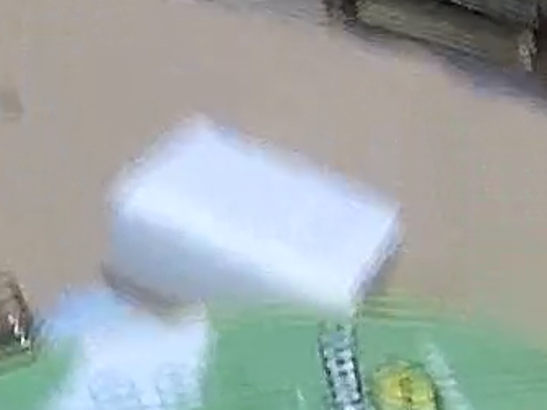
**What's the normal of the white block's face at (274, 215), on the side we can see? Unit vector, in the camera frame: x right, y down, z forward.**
[0.22, -0.79, -0.57]

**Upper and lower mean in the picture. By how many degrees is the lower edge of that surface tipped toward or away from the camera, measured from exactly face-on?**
54° toward

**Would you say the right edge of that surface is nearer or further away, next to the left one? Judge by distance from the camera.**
further away

